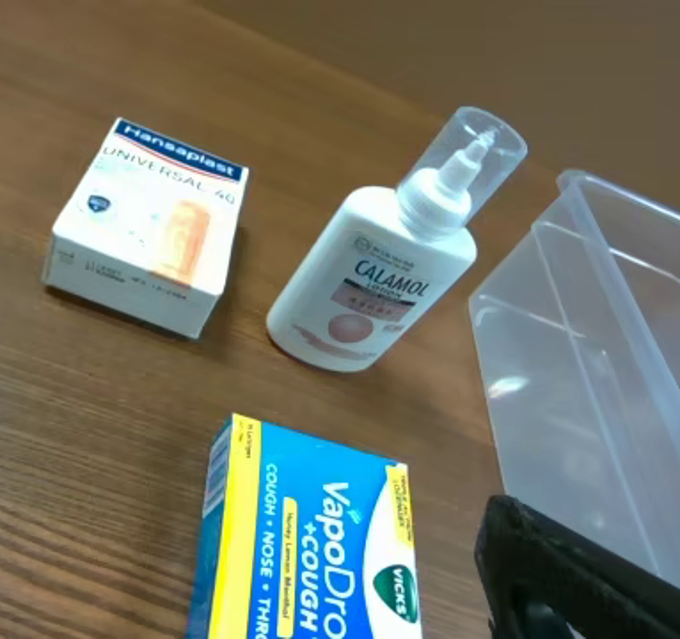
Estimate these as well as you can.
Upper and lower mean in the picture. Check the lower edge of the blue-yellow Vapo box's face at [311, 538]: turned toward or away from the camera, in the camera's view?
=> Toward the camera
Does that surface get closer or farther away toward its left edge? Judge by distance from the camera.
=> Closer
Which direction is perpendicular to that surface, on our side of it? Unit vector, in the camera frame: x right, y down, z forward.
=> (0.44, -0.64, -0.63)
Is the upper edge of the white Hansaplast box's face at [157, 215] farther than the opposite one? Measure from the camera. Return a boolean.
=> True
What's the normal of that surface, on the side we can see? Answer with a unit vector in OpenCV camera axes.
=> (0.47, -0.60, -0.65)
